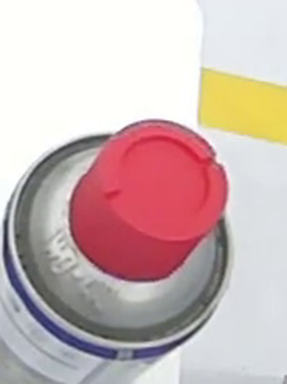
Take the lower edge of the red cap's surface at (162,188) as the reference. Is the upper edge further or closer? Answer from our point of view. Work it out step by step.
Normal (right, down, forward): [0.26, -0.26, -0.93]
Result: Further

